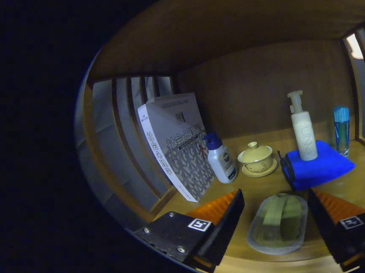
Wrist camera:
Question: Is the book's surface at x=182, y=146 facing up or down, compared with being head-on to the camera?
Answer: up

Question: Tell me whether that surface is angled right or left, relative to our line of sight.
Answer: right

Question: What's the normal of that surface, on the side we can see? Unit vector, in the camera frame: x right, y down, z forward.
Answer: x=0.69, y=-0.17, z=-0.71

